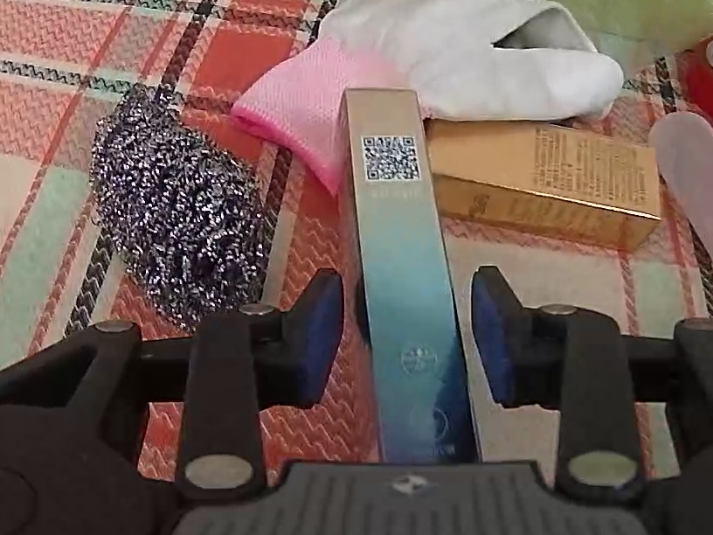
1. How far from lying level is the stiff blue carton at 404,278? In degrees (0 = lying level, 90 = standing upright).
1 deg
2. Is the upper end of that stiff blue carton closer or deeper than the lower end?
deeper
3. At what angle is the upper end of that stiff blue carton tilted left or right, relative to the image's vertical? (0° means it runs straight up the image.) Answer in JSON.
{"direction": "left", "degrees": 7}
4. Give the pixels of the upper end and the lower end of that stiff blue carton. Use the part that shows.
381,86 and 427,467
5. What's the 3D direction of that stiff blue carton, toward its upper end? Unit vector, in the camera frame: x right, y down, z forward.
[-0.06, -0.87, 0.50]
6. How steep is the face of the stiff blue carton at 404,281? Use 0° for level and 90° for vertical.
6 deg
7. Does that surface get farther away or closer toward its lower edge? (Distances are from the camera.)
closer
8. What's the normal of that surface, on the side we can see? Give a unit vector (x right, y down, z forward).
[-0.02, -0.50, -0.87]
